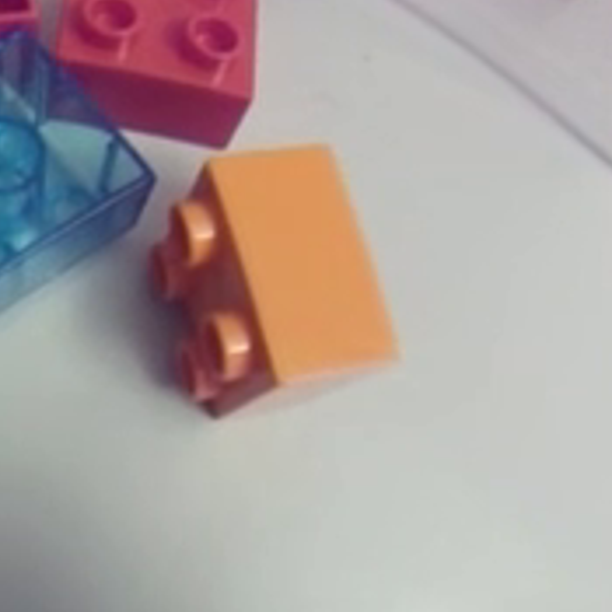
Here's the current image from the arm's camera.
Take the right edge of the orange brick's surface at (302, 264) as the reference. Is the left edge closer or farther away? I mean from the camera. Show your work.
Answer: Normal (right, down, forward): x=0.37, y=-0.28, z=-0.89
Result: closer
